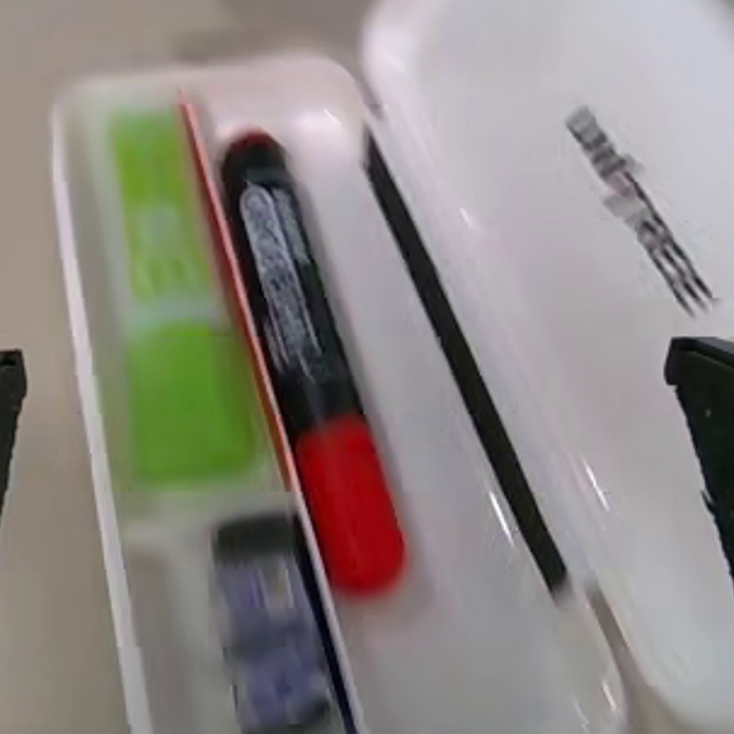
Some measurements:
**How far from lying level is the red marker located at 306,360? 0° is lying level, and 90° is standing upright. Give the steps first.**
Ends: lower 375,592; upper 239,136
Axis, upper to lower (right, down, forward): x=0.28, y=0.84, z=-0.46
Up: x=0.12, y=-0.55, z=-0.82
Result: 3 deg.

